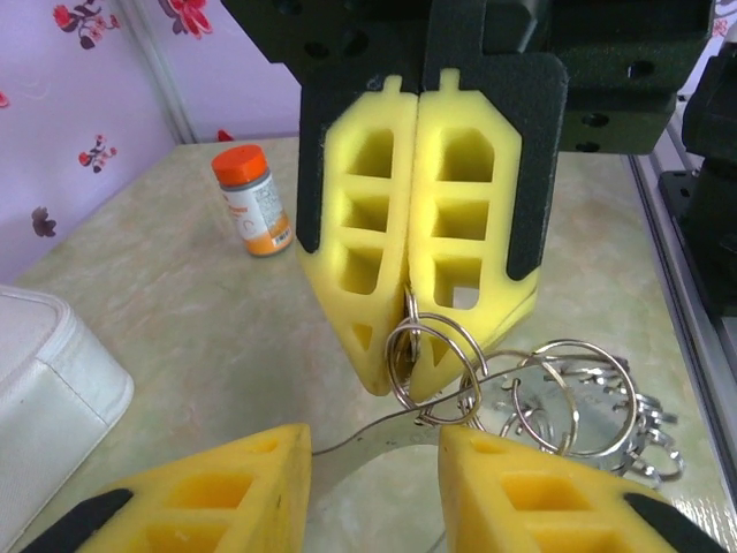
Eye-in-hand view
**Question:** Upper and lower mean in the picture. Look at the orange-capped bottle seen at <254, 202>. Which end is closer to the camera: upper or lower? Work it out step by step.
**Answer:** Ends: upper <232, 148>; lower <275, 253>
Axis, lower to upper (right, down, forward): [-0.20, -0.76, -0.62]
Result: The upper end.

